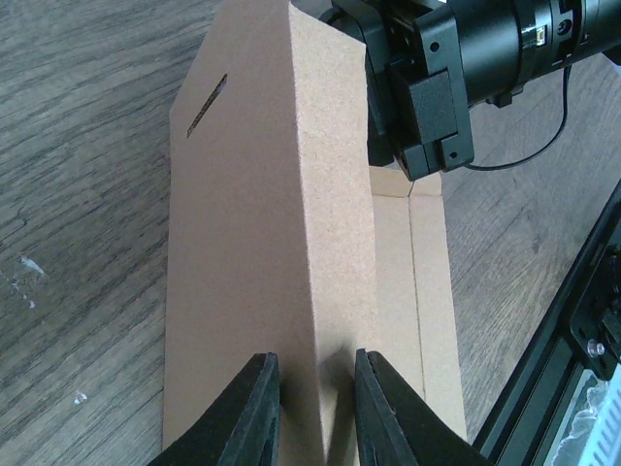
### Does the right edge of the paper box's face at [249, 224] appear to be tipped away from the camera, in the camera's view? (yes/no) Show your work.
Normal (right, down, forward): [-0.82, -0.05, -0.56]
Result: No.

